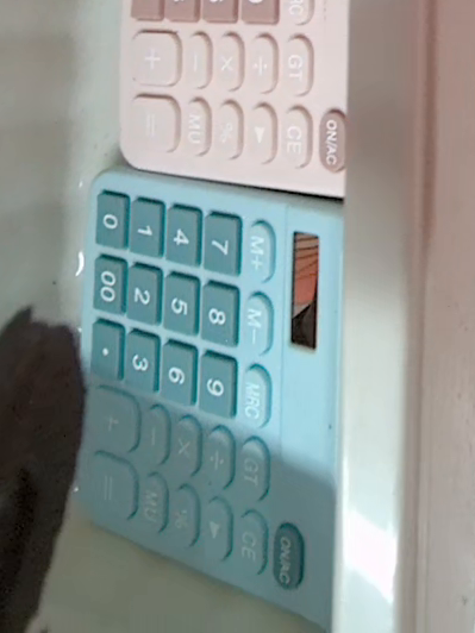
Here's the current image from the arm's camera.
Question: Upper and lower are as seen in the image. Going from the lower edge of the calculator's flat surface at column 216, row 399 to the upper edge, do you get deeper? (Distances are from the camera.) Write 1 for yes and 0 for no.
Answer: 0

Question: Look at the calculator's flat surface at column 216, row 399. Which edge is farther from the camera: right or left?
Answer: the left edge

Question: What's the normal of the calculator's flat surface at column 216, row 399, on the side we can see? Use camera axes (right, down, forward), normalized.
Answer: x=-0.60, y=0.32, z=-0.73

